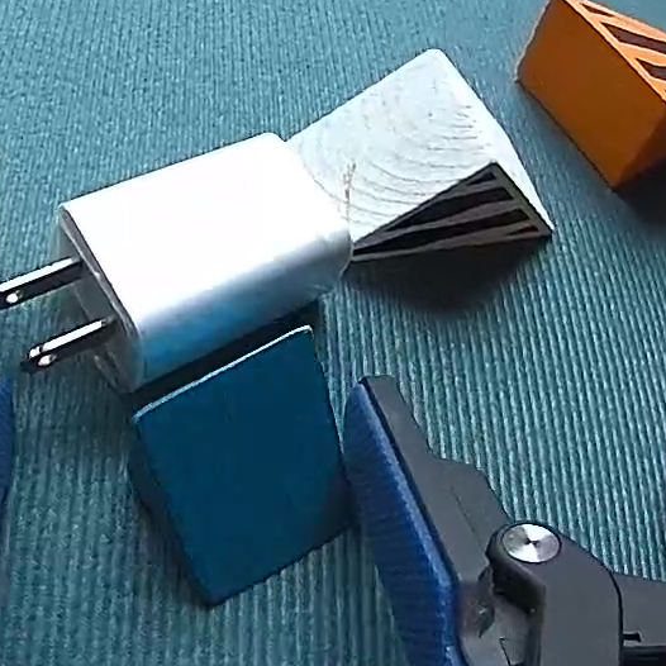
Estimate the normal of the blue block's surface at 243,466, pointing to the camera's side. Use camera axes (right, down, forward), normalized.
(0.54, 0.21, -0.81)

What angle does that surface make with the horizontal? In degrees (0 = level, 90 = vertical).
42 degrees

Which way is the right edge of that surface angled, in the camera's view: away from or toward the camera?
Away

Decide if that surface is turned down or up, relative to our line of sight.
Down

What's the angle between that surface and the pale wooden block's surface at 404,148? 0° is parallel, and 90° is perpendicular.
68 degrees

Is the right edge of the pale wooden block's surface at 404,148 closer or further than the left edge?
Closer

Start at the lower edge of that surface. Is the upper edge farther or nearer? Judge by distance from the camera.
Farther

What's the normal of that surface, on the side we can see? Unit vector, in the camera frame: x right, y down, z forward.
(-0.49, -0.23, -0.84)

